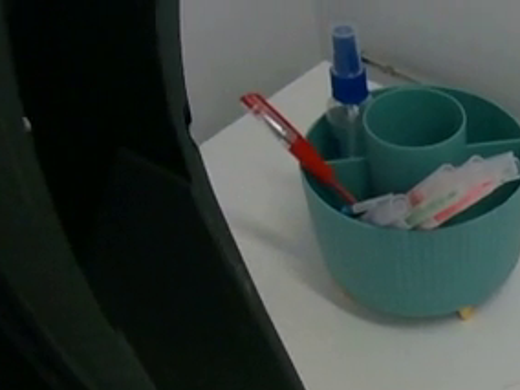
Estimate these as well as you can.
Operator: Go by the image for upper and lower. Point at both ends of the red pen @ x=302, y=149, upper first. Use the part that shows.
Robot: x=247, y=91 and x=352, y=203
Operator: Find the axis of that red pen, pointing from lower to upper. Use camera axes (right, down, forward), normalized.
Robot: (-0.71, -0.70, -0.09)
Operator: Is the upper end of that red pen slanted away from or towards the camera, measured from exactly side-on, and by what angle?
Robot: Towards by 5°.
